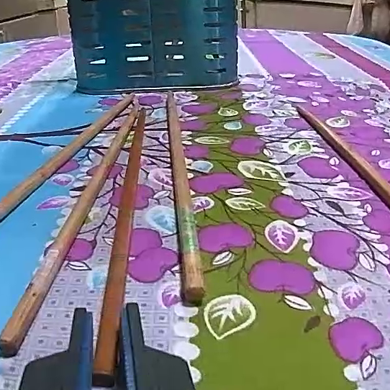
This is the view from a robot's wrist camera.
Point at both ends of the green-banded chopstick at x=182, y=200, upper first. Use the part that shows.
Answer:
x=168, y=93 and x=194, y=307
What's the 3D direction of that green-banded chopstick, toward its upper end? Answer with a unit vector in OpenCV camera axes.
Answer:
(-0.08, -0.47, 0.88)
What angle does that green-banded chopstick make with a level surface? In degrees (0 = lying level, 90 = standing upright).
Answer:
0°
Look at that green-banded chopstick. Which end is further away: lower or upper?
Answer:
the upper end
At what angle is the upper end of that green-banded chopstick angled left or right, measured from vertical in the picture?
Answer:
7° left
